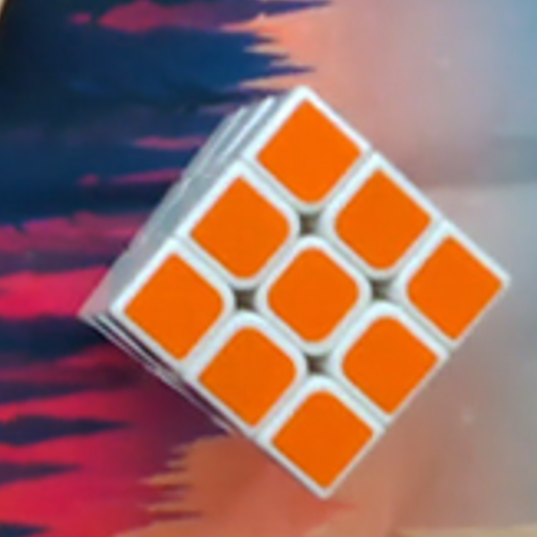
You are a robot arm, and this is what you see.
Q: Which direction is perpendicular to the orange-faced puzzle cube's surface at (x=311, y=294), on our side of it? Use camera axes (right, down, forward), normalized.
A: (0.23, 0.00, -0.97)
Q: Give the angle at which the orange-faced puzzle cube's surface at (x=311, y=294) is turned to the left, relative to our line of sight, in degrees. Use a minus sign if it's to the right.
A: -15
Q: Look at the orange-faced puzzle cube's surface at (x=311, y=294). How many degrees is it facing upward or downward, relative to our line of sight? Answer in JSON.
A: {"direction": "down", "degrees": 1}
